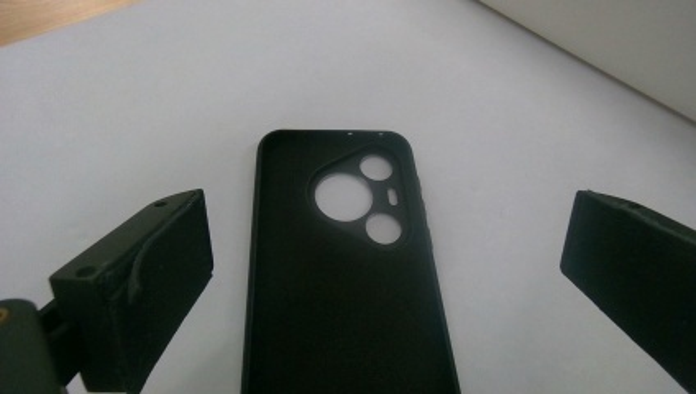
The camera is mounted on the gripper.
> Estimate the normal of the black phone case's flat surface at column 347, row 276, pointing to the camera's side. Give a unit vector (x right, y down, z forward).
(0.12, -0.53, -0.84)
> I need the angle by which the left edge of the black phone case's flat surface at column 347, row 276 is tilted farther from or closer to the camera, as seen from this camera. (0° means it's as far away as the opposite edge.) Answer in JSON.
{"direction": "closer", "degrees": 7}
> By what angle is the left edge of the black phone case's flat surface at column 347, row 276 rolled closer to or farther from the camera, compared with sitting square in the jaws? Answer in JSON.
{"direction": "closer", "degrees": 7}
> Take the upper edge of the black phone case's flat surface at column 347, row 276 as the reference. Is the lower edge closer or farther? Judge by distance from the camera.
closer
